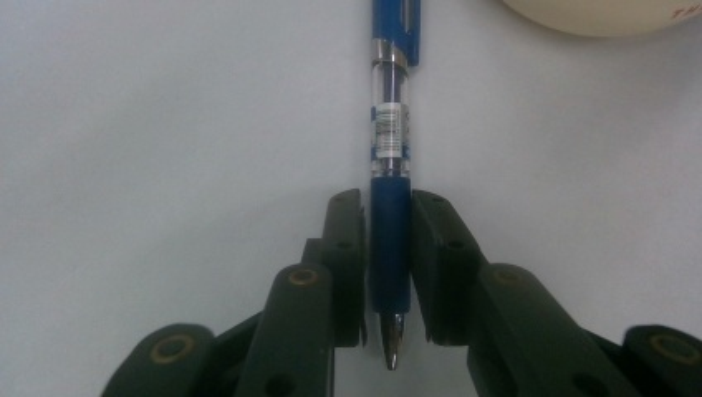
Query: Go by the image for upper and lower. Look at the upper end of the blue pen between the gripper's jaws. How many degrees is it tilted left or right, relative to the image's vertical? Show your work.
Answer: Ends: upper (391, 0); lower (389, 368)
Result: 0 degrees
